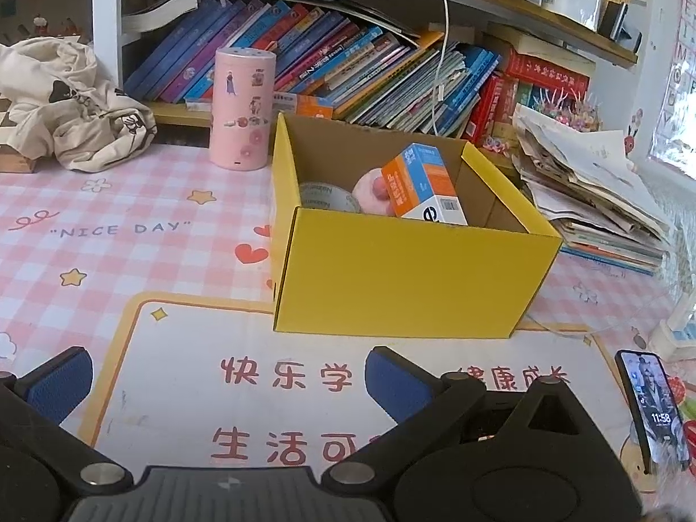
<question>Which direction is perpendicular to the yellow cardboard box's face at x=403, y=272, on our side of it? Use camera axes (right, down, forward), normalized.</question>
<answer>x=0.17, y=0.61, z=-0.78</answer>
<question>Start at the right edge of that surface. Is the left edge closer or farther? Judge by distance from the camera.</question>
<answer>Closer</answer>
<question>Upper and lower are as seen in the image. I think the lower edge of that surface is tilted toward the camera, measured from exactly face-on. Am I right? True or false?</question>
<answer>False</answer>
